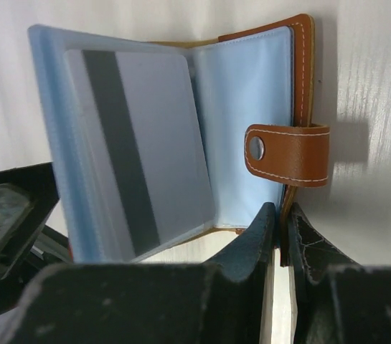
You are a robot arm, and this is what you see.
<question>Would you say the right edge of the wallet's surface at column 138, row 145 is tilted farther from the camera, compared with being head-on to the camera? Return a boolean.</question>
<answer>true</answer>
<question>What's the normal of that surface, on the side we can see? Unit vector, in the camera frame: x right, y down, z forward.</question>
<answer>[0.65, 0.02, -0.76]</answer>
